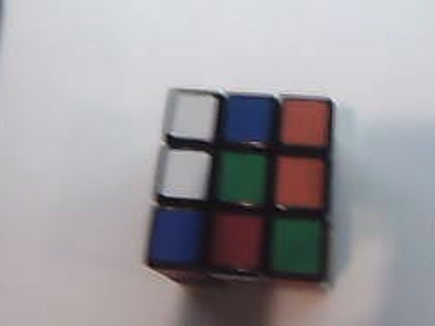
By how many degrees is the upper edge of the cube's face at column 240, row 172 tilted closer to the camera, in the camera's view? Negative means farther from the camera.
-13
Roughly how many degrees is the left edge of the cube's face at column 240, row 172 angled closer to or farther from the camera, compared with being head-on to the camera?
7 deg farther.
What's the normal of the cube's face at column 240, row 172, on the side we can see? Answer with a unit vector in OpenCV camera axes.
x=-0.15, y=-0.24, z=-0.96
